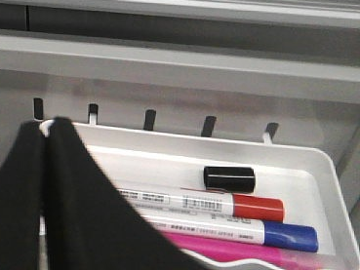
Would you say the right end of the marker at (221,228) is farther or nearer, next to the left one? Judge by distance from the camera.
farther
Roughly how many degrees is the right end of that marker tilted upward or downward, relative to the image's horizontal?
8° down
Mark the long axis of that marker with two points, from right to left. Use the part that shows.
(317,240) and (135,216)
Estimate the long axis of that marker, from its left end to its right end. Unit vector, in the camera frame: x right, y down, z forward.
x=0.99, y=0.08, z=0.12
